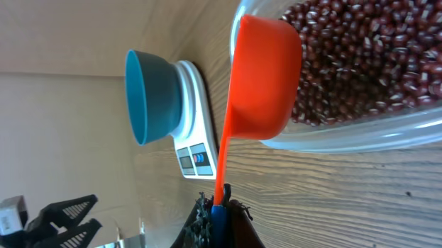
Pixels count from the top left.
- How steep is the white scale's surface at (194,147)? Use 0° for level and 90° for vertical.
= 5°
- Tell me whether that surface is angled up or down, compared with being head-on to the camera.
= down
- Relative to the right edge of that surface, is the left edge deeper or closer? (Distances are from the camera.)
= deeper
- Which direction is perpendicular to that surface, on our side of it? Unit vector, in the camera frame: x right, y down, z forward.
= [-0.83, 0.18, -0.52]
